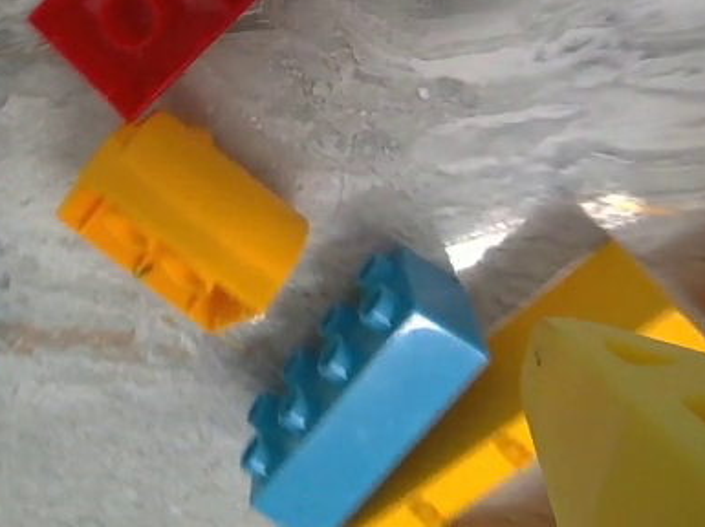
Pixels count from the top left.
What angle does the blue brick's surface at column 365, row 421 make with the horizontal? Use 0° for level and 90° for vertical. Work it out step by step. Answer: Normal (right, down, forward): (0.06, 0.45, -0.89)
Up: (0.05, 0.44, -0.90)
Result: 1°
